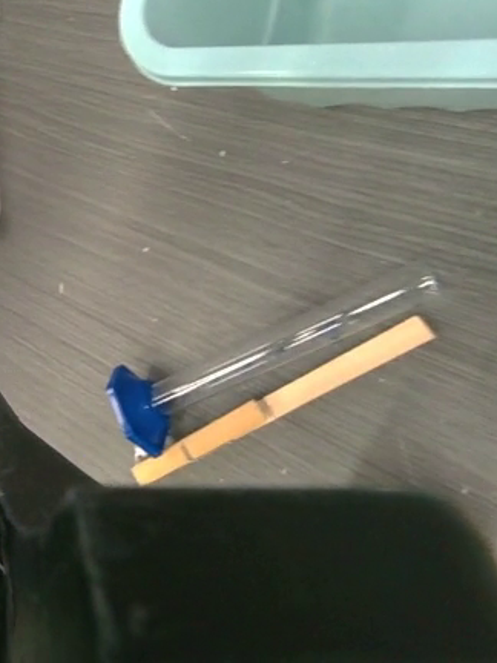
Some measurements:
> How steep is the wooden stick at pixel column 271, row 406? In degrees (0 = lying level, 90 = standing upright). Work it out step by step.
Ends: right column 428, row 325; left column 134, row 477
Axis, left to right (right, down, forward): x=0.82, y=-0.53, z=-0.20
Up: x=-0.36, y=-0.01, z=-0.93
Result: 6°
